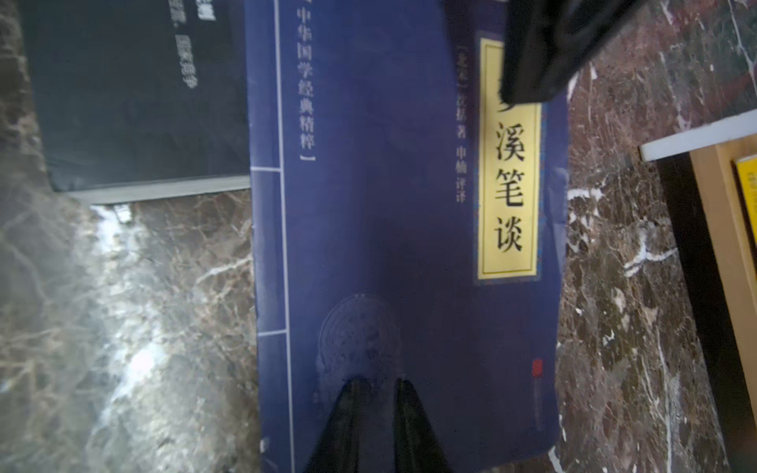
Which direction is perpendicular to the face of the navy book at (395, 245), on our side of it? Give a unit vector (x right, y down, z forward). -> x=0.32, y=0.00, z=-0.95
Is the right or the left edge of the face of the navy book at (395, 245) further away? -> right
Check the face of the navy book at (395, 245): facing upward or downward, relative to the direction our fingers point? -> up
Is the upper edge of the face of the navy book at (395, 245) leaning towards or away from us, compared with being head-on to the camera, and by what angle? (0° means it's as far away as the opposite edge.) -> 2° towards
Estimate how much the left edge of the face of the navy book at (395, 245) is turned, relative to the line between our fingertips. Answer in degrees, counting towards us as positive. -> 18
